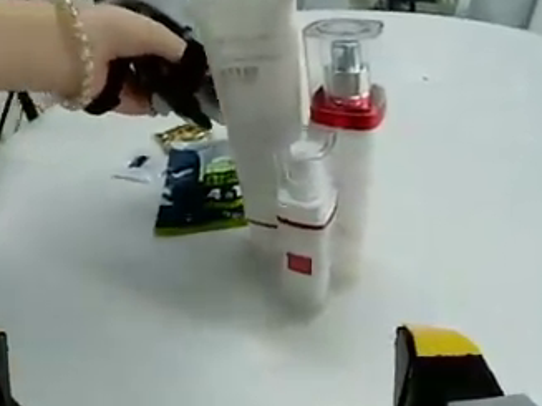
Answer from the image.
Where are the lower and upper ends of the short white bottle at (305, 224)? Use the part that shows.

(302, 309) and (304, 139)

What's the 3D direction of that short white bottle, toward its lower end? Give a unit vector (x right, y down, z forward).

[0.06, 0.82, 0.57]

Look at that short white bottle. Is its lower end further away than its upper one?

Yes

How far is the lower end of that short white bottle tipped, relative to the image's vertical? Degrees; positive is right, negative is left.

-1

